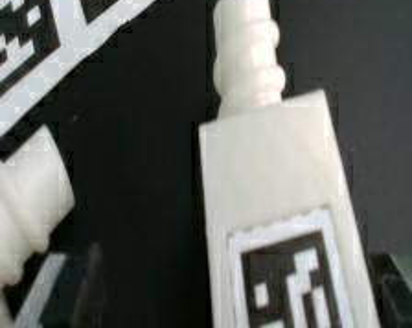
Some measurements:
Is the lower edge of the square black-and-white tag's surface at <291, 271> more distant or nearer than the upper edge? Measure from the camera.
nearer
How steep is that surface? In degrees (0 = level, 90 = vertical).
2 deg
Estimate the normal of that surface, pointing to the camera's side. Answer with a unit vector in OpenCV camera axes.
x=-0.11, y=-0.42, z=-0.90
